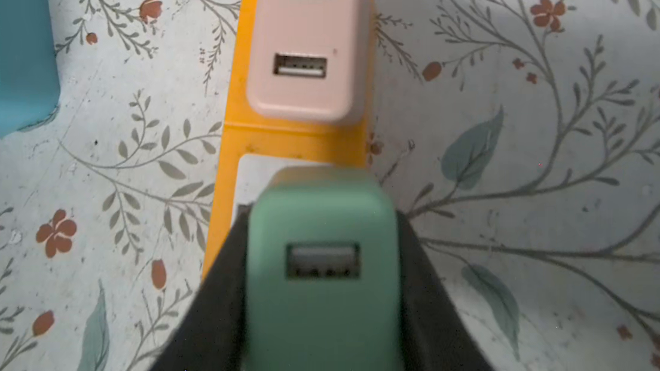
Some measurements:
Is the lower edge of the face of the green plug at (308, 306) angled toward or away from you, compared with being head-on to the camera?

Away.

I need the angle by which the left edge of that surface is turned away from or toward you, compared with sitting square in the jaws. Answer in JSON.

{"direction": "toward", "degrees": 1}

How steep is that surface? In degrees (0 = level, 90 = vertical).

14 deg.

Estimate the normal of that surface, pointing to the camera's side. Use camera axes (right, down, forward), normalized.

[0.03, 0.26, -0.96]

